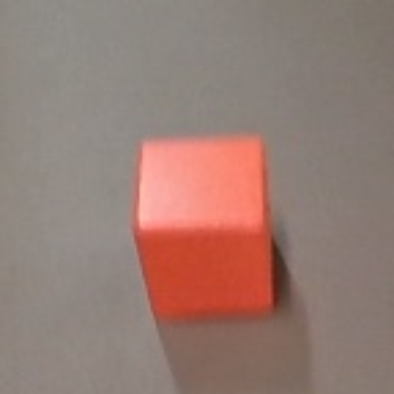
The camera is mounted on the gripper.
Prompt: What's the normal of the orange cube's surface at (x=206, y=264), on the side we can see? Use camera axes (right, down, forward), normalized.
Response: x=-0.02, y=0.66, z=-0.75

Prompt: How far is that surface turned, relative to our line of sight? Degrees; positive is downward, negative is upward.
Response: 45

